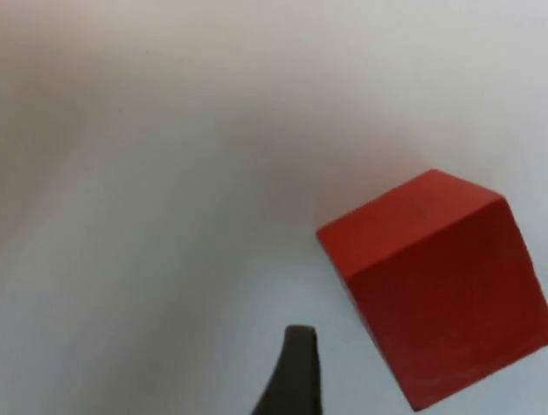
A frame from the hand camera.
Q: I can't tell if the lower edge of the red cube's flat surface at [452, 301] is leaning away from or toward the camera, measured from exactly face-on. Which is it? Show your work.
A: Normal (right, down, forward): x=0.05, y=0.20, z=-0.98
Result: away from the camera
